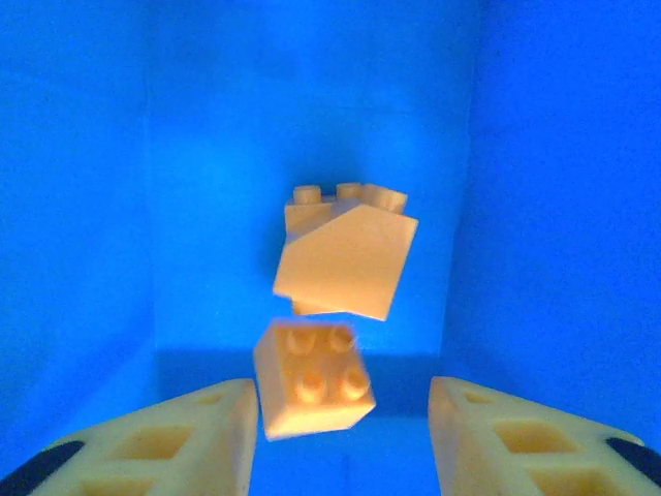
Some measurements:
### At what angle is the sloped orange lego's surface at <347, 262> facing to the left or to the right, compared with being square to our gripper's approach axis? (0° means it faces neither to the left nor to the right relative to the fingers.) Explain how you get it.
Normal (right, down, forward): (0.08, 0.17, -0.98)
Fingers: (0.02, -0.43, 0.90)
Result: to the right by 6°

